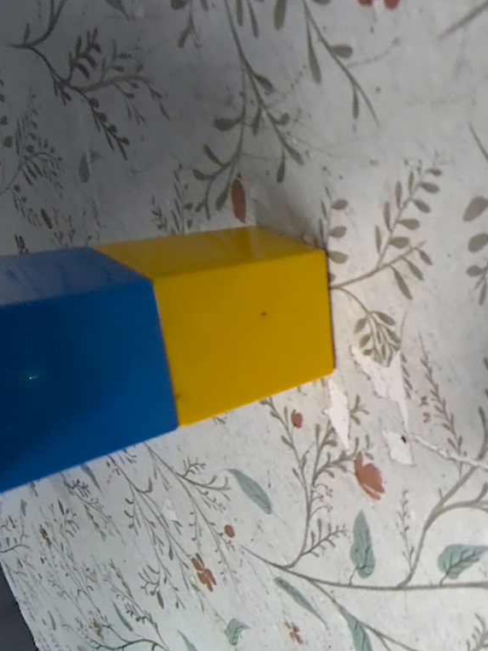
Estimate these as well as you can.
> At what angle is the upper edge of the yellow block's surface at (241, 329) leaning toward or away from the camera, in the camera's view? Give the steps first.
Normal (right, down, forward): [0.40, 0.27, -0.88]
Result: 18 deg toward the camera
